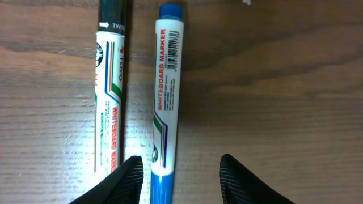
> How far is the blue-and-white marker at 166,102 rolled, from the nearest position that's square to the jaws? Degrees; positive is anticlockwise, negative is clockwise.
-3
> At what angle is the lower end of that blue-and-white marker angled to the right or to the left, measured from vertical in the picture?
3° left
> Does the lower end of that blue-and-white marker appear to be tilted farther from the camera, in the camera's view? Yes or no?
yes
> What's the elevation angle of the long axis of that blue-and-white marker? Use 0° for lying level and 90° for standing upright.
0°
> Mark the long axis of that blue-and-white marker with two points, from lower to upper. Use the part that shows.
161,203 and 170,3
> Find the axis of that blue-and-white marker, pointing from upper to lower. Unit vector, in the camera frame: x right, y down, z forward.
(-0.06, 0.98, 0.20)
